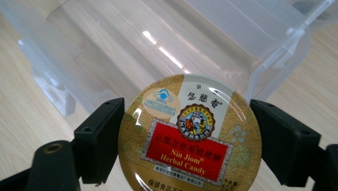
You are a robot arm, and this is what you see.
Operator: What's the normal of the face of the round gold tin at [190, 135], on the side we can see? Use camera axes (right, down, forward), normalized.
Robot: x=-0.06, y=-0.08, z=-1.00
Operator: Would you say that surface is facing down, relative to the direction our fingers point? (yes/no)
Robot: no
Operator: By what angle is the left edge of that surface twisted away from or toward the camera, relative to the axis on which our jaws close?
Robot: away from the camera by 4 degrees
